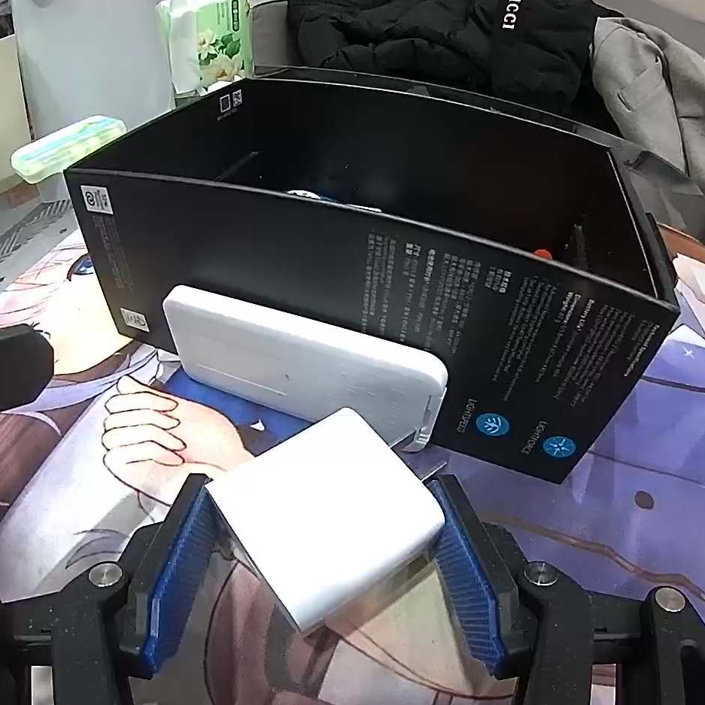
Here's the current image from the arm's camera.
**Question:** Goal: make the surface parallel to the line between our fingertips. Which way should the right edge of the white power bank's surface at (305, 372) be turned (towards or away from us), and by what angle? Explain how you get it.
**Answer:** Normal (right, down, forward): (-0.34, 0.64, -0.69)
Line between the fingertips: (1.00, 0.00, 0.07)
Result: turn it 23° away from us

